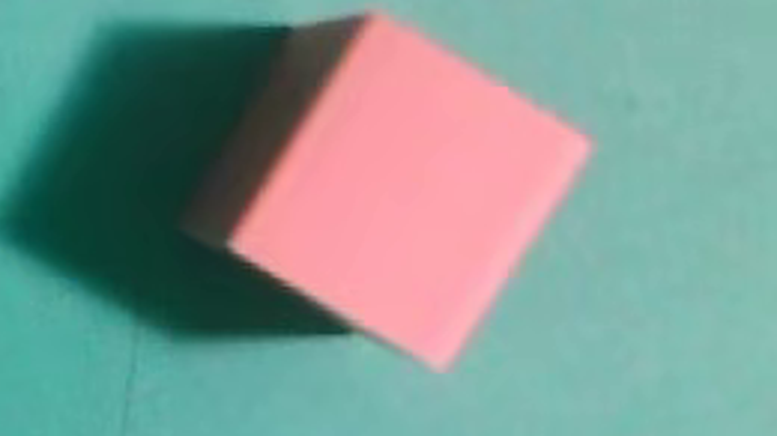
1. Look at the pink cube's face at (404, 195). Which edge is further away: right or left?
right
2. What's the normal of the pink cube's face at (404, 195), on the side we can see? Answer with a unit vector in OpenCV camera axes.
x=0.31, y=0.08, z=-0.95
